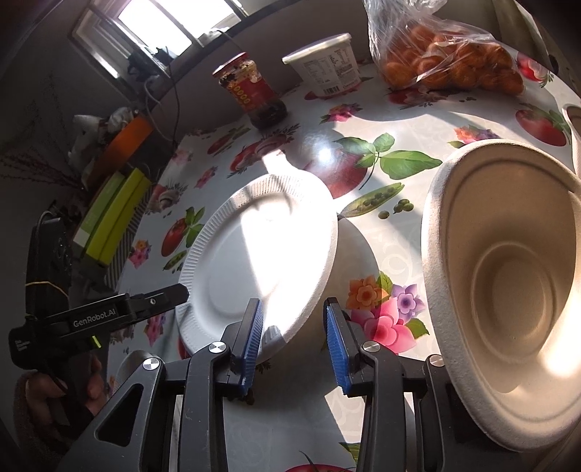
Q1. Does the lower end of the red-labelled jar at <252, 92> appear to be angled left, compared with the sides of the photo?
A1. no

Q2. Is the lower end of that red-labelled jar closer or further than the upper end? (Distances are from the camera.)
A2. further

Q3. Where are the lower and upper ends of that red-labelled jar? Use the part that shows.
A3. <275, 124> and <228, 60>

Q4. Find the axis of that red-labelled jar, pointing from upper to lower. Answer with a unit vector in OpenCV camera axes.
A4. x=0.47, y=0.54, z=0.70

